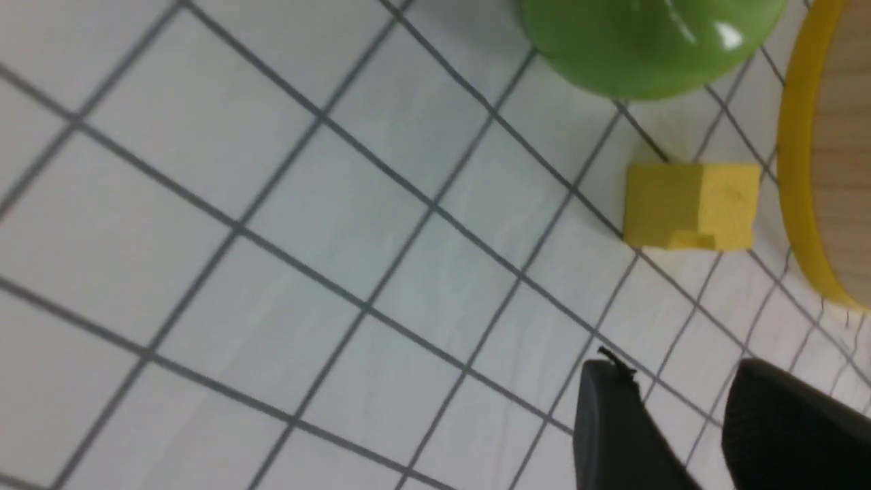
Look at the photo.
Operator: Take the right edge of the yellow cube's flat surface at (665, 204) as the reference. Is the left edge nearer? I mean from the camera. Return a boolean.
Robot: false
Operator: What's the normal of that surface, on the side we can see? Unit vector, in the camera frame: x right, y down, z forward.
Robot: x=-0.86, y=0.01, z=-0.51
